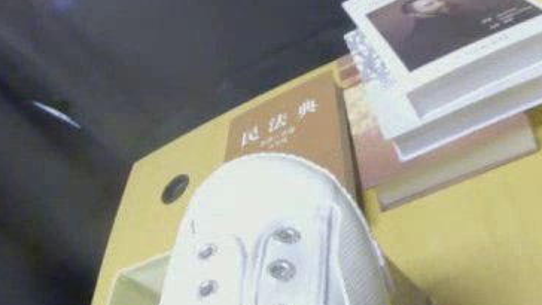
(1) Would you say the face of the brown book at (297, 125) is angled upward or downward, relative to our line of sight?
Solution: upward
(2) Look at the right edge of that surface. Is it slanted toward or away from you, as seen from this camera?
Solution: toward me
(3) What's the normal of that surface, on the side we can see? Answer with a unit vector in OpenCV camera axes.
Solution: (-0.58, -0.61, -0.54)
